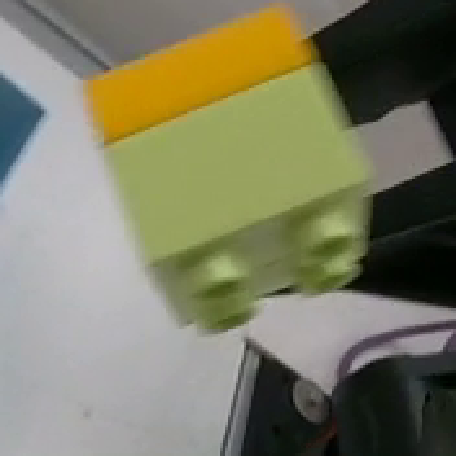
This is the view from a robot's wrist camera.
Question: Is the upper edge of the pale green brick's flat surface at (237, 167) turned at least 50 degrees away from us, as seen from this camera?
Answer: no

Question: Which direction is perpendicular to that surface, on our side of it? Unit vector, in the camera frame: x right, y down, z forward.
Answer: [-0.09, -0.37, -0.92]

